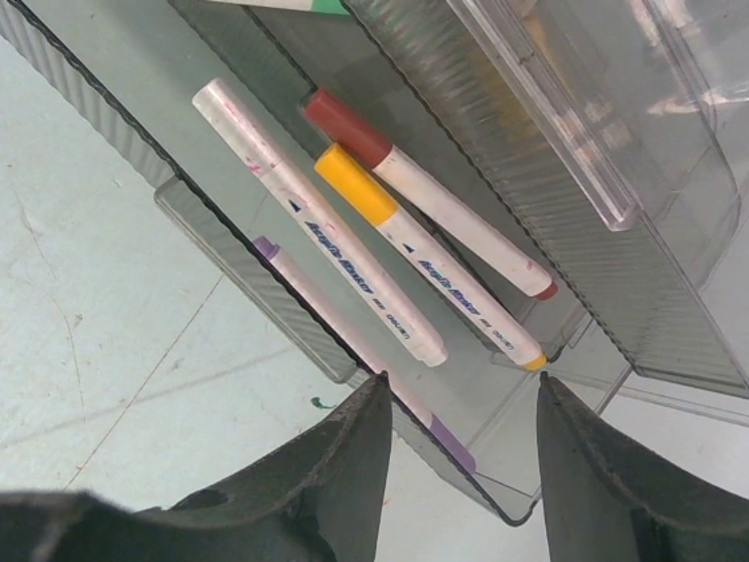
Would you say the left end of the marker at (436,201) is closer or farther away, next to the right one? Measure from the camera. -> Closer.
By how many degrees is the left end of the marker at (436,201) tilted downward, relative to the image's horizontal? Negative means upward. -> -39
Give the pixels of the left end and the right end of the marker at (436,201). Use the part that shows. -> (310,98) and (552,296)
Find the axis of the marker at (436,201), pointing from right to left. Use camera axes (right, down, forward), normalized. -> [-0.78, -0.54, -0.32]
